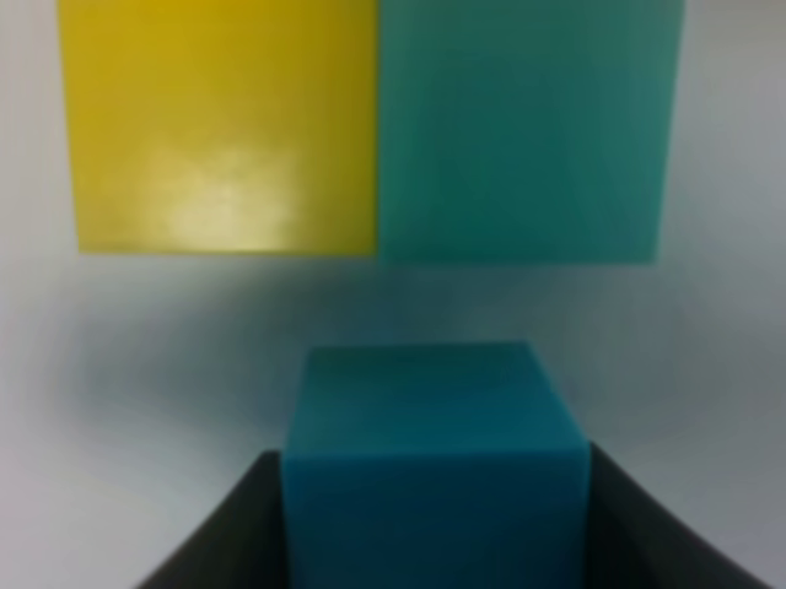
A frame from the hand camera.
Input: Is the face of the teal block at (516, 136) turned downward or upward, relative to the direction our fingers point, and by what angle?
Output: 10° up.
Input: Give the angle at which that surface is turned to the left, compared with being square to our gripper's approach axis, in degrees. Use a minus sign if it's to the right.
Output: -2
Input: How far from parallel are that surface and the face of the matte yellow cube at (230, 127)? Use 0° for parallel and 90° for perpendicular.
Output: 1°.
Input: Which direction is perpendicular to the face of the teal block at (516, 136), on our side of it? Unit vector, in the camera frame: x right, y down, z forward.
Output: x=0.06, y=0.23, z=-0.97
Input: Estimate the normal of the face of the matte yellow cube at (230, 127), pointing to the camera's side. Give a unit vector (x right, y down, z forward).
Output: x=0.06, y=0.21, z=-0.98
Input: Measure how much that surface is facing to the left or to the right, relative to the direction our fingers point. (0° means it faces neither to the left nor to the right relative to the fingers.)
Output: 2° right.
